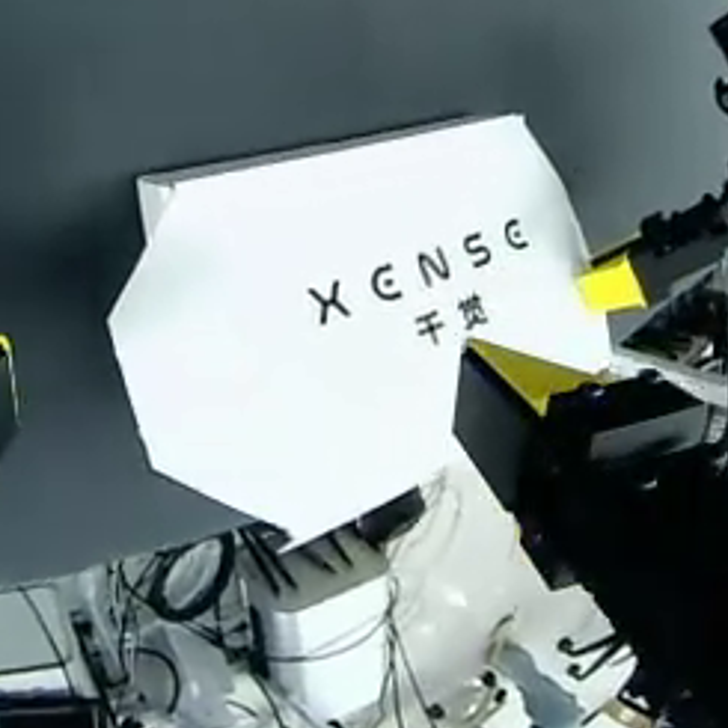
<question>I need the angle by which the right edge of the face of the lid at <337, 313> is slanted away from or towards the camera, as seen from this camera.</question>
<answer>27 degrees away</answer>
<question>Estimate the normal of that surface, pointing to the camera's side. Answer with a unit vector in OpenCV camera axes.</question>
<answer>x=0.49, y=-0.06, z=-0.87</answer>
